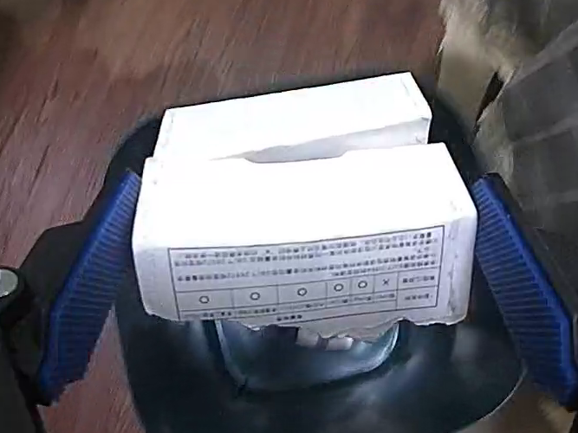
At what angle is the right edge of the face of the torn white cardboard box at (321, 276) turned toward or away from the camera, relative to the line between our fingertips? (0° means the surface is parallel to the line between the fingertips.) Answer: 6° away
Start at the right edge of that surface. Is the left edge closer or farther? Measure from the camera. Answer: closer
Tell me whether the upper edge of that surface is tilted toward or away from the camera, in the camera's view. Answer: toward
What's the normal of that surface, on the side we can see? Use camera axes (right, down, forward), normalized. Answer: x=0.08, y=0.45, z=-0.89
